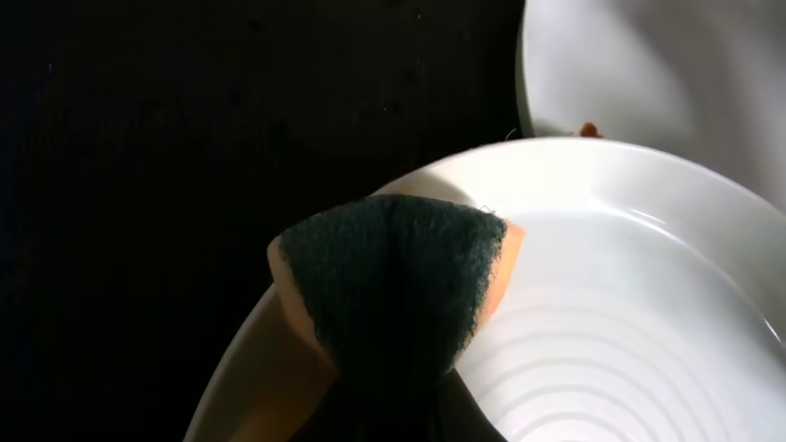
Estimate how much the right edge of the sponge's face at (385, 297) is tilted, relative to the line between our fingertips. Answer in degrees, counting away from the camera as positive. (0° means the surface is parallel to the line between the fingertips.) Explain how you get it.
Normal (right, down, forward): x=-0.07, y=-0.27, z=-0.96
Line between the fingertips: x=1.00, y=0.01, z=-0.01
Result: -4
